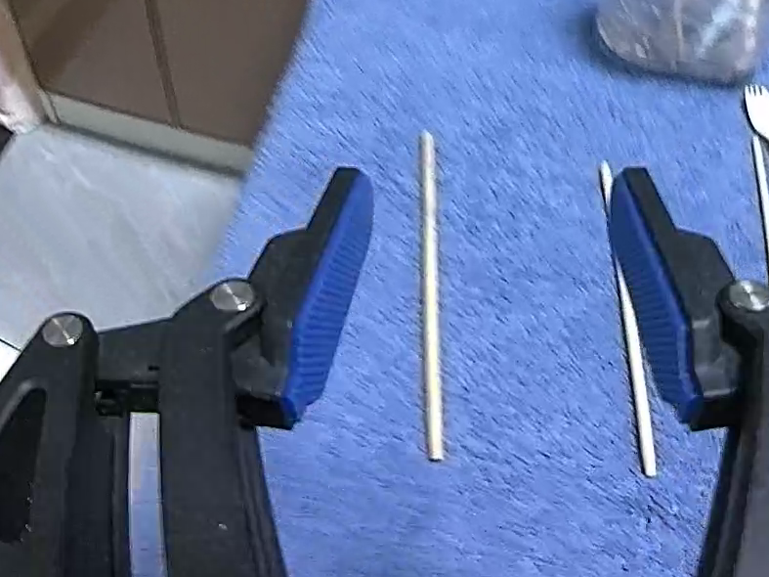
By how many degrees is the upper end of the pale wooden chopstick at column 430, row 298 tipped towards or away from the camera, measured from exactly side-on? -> away from the camera by 28°
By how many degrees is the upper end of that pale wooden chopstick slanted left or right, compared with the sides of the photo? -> left by 1°
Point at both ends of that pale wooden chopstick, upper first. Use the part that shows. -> column 428, row 132 and column 436, row 461
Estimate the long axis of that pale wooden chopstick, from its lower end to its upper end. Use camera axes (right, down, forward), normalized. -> [0.04, -0.90, 0.44]
